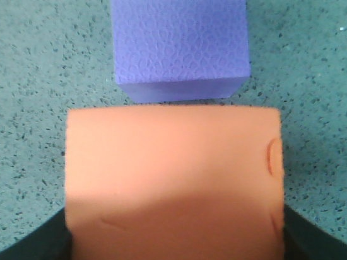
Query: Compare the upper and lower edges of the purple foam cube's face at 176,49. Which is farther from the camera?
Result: upper
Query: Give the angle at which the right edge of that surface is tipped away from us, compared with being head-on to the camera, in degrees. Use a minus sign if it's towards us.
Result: -2
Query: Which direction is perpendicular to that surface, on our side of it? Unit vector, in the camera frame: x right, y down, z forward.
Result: x=-0.05, y=-0.08, z=-1.00
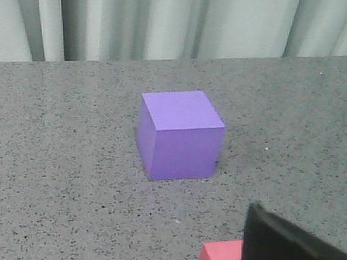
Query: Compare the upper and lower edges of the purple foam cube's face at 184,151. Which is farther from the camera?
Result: lower
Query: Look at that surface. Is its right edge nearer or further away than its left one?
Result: further away
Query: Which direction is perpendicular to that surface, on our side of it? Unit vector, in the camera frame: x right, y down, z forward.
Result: x=0.26, y=0.58, z=-0.77
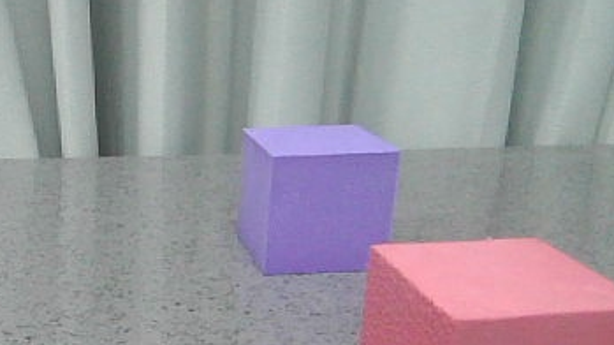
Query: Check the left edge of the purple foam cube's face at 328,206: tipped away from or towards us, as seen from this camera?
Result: towards
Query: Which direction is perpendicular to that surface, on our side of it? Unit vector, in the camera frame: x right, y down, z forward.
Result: x=0.28, y=0.26, z=-0.92
